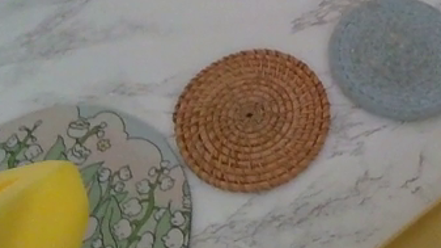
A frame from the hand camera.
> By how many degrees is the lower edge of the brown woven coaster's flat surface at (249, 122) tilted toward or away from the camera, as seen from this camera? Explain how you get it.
Normal (right, down, forward): (-0.19, -0.44, -0.88)
Result: toward the camera by 26°
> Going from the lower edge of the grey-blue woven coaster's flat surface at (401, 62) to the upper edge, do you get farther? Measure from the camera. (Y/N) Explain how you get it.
Normal (right, down, forward): (-0.18, -0.44, -0.88)
Result: Y
